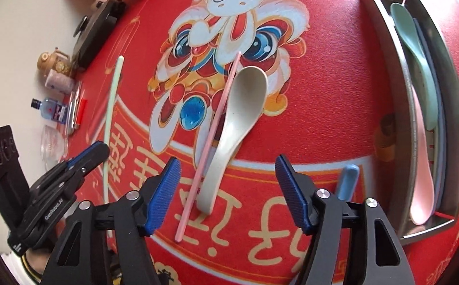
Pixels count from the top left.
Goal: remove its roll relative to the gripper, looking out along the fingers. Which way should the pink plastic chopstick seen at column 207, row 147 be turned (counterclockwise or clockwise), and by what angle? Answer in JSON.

{"turn": "CCW", "degrees": 19}

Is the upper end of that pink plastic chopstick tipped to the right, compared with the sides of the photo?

yes

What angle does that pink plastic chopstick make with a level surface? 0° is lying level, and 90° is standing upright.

0°

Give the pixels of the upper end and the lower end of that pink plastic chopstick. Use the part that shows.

column 239, row 51 and column 177, row 242

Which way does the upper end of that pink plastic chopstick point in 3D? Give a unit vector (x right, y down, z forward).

x=0.31, y=-0.95, z=0.00

